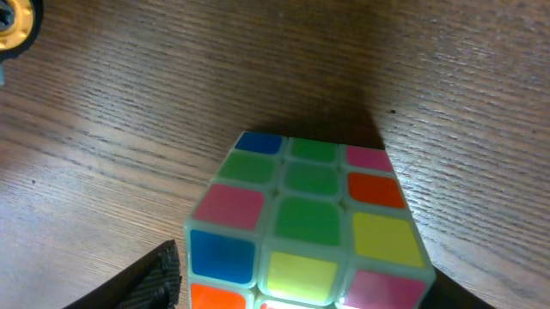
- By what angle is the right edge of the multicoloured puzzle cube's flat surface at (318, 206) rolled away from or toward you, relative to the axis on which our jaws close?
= away from me by 5°
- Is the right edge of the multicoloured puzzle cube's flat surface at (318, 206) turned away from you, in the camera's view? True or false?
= true
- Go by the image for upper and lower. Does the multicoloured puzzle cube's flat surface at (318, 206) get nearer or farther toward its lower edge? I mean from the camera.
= nearer
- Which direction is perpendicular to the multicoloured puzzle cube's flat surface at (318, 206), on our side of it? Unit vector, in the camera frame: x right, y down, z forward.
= [0.10, -0.85, -0.53]
